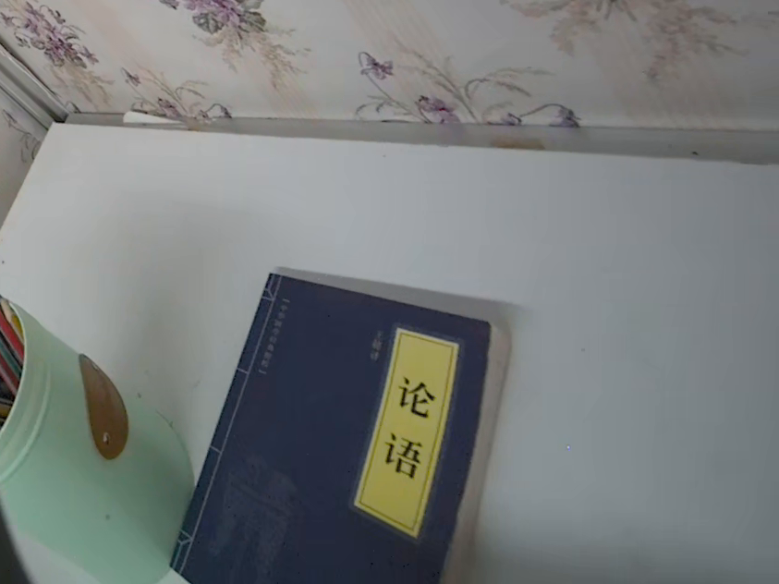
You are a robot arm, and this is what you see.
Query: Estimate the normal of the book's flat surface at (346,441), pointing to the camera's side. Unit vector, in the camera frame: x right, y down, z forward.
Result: x=-0.41, y=-0.42, z=-0.81
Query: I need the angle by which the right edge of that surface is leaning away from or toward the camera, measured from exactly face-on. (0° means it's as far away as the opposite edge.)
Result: 28° toward
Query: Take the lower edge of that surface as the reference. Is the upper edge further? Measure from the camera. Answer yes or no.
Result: yes
